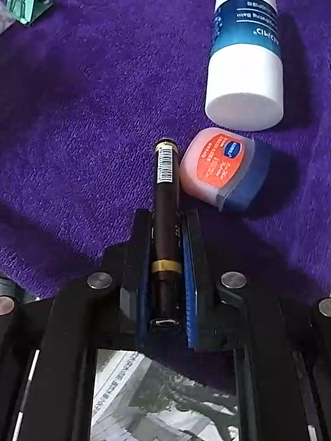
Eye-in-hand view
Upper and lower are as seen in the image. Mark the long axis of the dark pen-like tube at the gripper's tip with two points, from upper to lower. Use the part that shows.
[167, 139] and [166, 328]
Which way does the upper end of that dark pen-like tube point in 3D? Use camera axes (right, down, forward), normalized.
(0.01, -0.84, 0.54)
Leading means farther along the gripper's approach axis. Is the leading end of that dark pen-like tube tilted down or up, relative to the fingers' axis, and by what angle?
28° up
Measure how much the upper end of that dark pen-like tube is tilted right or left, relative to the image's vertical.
0°
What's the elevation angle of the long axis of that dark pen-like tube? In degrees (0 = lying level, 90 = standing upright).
24°
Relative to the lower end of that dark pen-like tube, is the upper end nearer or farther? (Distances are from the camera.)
farther
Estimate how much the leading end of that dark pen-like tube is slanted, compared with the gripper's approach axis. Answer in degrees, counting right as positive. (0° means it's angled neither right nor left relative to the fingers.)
0
